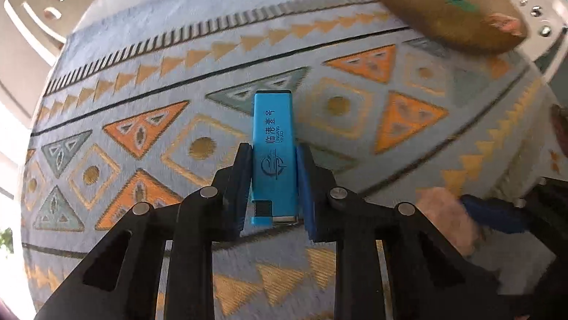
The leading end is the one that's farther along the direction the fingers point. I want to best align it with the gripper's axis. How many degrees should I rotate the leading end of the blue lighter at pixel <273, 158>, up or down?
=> turn it 39 degrees down
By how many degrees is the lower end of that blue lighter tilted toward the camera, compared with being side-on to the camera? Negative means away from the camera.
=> 21
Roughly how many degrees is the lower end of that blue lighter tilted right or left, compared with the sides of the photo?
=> 2 degrees right
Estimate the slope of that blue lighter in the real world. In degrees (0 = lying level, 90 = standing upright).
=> 3 degrees
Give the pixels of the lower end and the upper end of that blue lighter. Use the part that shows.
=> <275, 225> and <270, 90>
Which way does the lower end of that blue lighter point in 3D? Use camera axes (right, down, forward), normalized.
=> x=0.05, y=0.95, z=-0.31
